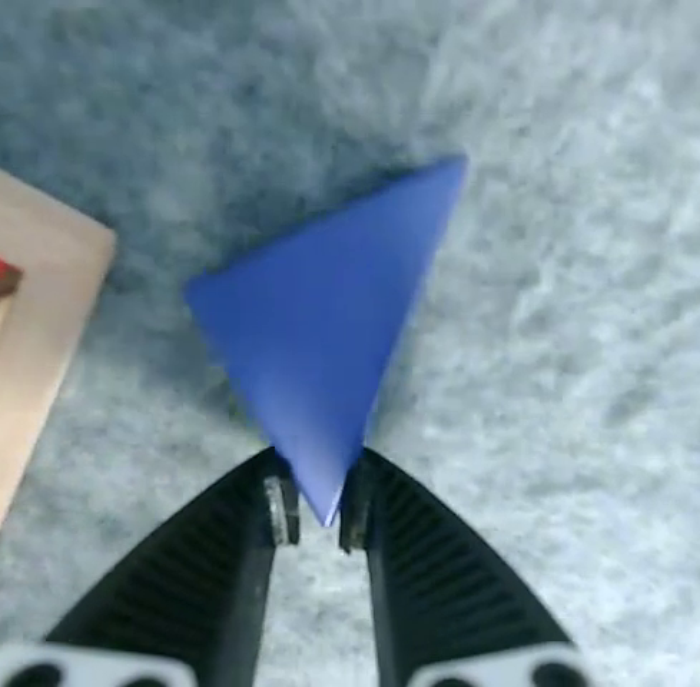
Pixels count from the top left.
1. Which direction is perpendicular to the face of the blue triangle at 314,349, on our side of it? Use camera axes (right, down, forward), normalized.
(-0.09, 0.34, -0.94)
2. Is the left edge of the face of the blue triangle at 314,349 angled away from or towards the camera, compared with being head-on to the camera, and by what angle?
9 degrees away from the camera
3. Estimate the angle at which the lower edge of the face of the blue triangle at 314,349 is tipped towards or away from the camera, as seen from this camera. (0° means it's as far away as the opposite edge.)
21 degrees away from the camera
